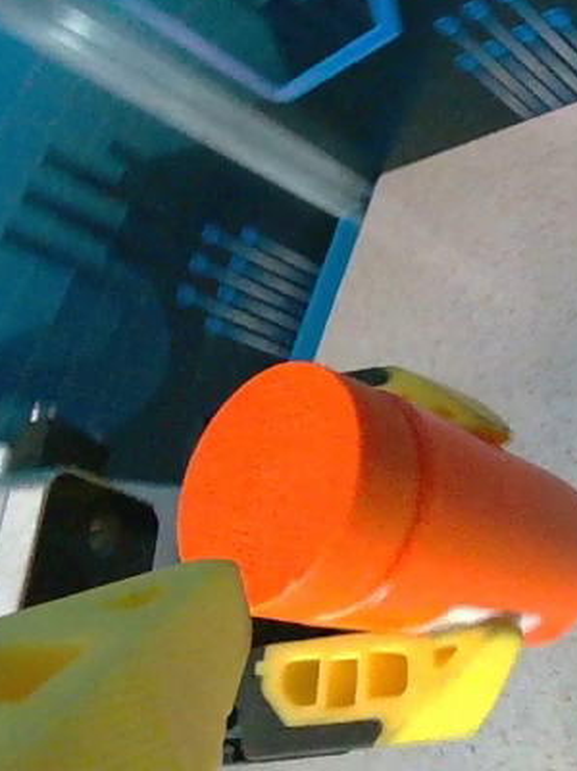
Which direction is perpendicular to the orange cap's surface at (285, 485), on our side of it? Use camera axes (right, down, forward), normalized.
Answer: (-0.65, -0.33, -0.68)
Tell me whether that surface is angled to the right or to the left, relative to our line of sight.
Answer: to the left
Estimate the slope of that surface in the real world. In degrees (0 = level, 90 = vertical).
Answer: 19 deg
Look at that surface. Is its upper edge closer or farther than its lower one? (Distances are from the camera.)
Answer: farther
